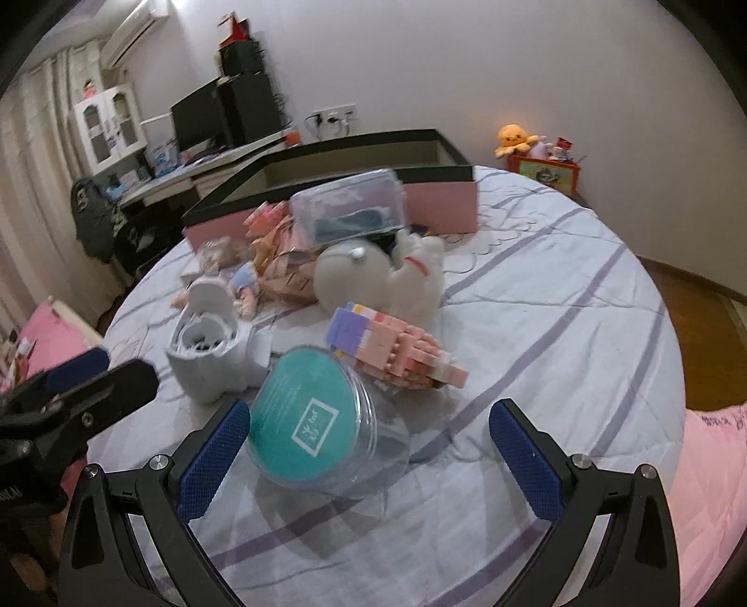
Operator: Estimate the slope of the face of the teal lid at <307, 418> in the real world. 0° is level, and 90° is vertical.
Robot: 16 degrees
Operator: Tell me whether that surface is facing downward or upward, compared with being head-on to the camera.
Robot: up
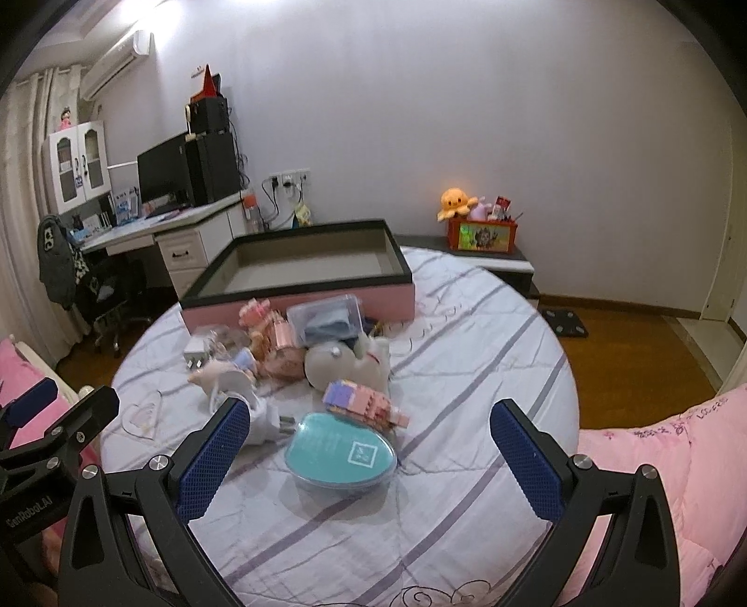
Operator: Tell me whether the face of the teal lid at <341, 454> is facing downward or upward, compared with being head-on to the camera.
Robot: up
